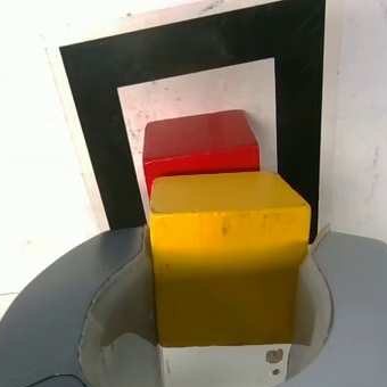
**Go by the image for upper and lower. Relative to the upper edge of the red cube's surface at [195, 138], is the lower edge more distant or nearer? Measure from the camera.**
Nearer.

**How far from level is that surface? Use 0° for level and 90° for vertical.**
89 degrees.

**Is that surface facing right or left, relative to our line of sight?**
Left.

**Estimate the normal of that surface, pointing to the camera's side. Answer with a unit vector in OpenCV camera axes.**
(-0.08, -0.90, -0.44)

